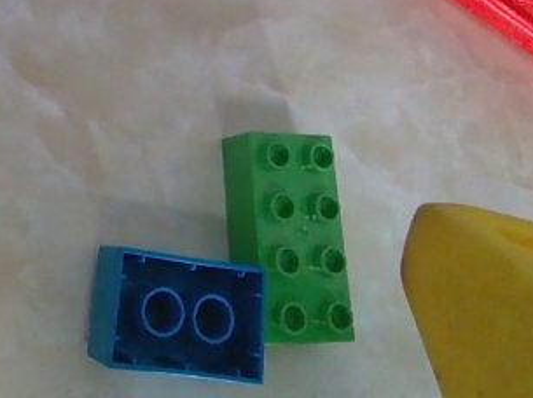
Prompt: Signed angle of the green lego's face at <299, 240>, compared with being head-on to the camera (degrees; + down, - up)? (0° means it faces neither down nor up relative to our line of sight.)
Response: -3

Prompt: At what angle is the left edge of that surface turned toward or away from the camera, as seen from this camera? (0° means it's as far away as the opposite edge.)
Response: toward by 30 degrees

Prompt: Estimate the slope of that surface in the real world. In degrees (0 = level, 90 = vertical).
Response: 3 degrees

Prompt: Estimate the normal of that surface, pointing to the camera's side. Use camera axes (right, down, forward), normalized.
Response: (0.46, -0.08, -0.88)

